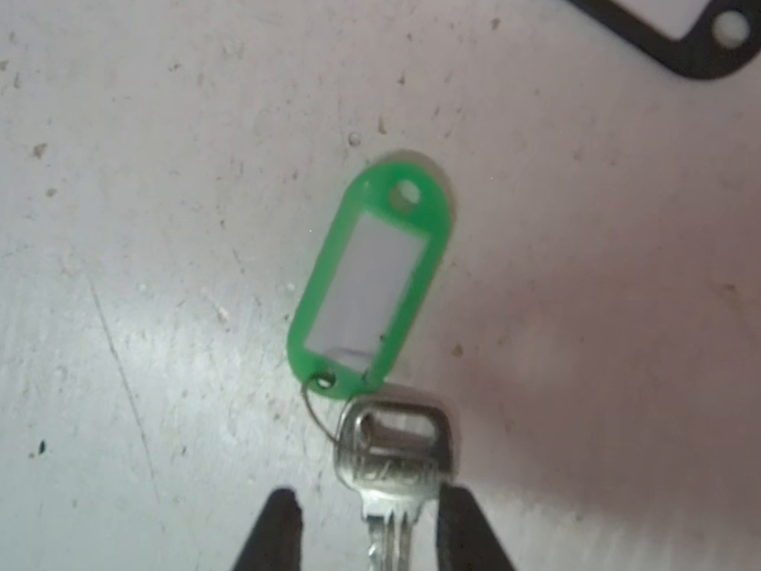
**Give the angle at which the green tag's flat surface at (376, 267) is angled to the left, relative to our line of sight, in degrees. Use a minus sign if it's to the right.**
10

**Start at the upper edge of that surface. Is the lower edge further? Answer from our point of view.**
yes

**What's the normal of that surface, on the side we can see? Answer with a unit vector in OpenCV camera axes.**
(-0.16, 0.23, -0.96)

